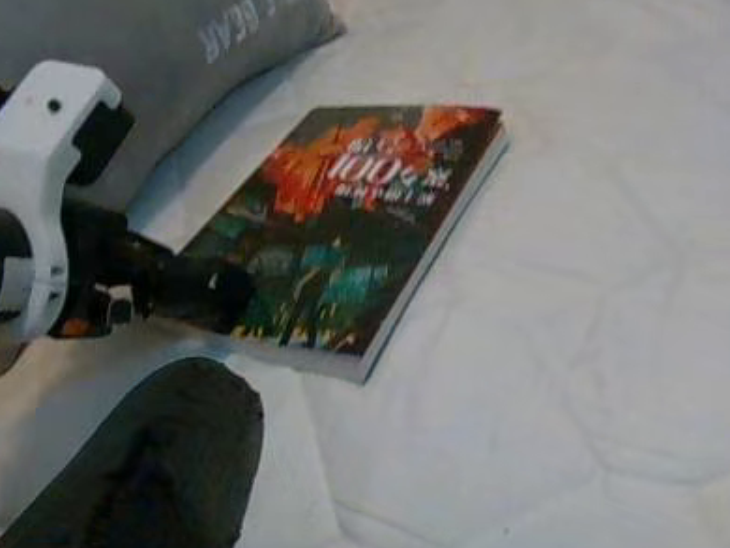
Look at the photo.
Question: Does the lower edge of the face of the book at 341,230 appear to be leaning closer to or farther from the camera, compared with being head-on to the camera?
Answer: Closer.

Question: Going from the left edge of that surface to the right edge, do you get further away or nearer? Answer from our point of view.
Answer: Nearer.

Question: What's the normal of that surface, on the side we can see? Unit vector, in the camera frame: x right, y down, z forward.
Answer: x=-0.31, y=-0.70, z=-0.65

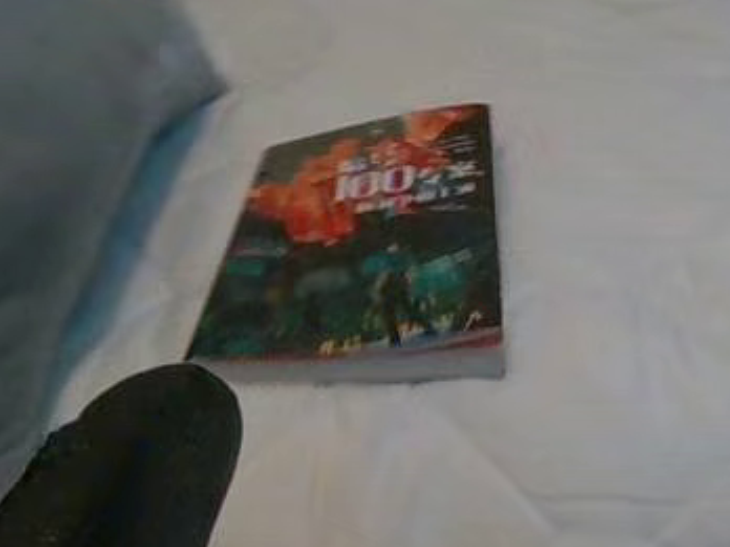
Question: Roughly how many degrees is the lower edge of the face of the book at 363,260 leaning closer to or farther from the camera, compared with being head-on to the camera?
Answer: 53° closer.

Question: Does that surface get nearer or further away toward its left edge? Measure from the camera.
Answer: Further away.

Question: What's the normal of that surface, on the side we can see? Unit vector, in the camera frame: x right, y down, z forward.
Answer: x=-0.24, y=-0.77, z=-0.60

